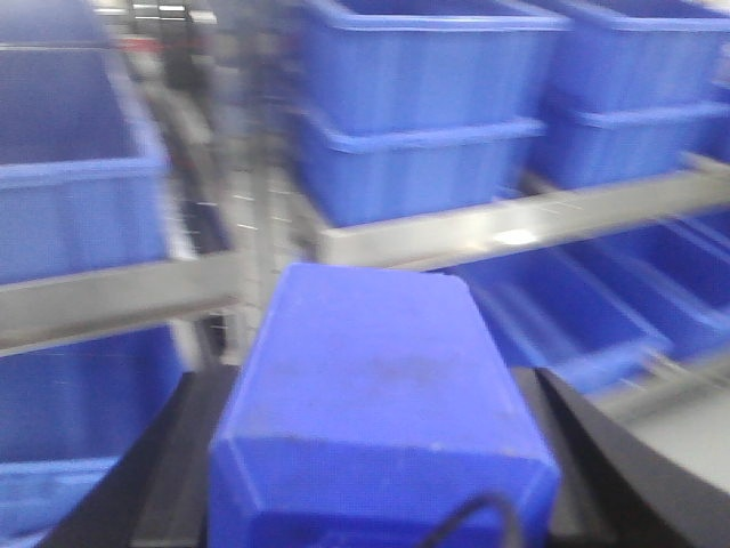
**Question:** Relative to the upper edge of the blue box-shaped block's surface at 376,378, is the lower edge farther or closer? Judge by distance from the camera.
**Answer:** Closer

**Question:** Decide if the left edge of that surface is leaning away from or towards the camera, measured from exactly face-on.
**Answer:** Towards the camera

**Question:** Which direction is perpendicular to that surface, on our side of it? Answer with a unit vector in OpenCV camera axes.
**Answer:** [0.07, -0.92, -0.39]

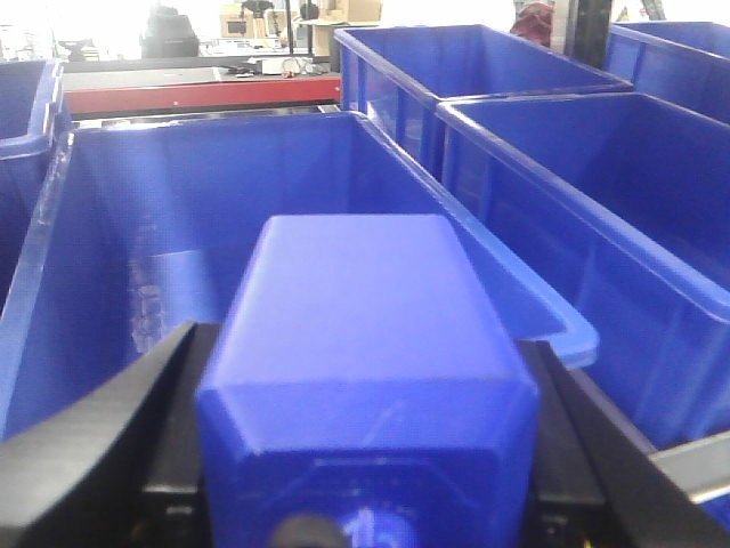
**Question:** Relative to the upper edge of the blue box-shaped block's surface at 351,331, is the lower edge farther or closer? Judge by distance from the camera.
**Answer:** Closer

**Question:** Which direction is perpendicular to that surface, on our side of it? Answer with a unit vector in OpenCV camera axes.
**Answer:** [0.00, -0.89, -0.46]

